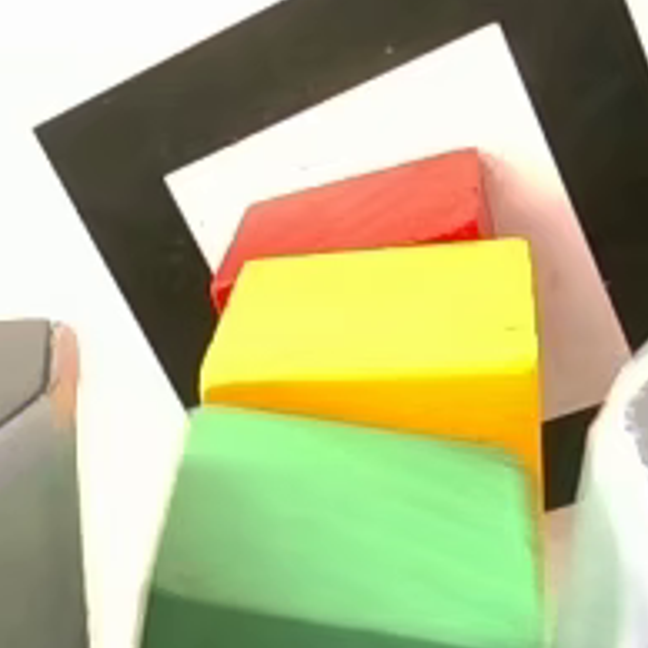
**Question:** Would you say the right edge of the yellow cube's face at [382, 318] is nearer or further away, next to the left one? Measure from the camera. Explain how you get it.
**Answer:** Normal (right, down, forward): x=-0.12, y=-0.90, z=-0.42
Result: Nearer.

